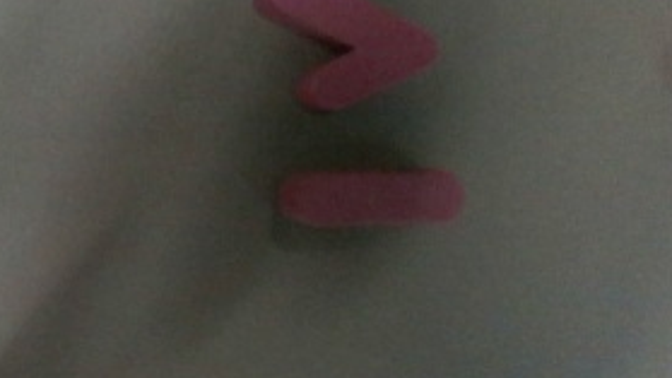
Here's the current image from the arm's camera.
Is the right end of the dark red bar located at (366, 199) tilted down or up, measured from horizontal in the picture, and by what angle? 2 degrees up
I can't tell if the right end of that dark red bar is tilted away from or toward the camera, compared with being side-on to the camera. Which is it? away from the camera
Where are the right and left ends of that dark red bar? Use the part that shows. (462, 196) and (277, 201)
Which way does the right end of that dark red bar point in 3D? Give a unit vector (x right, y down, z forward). (0.92, -0.04, 0.38)
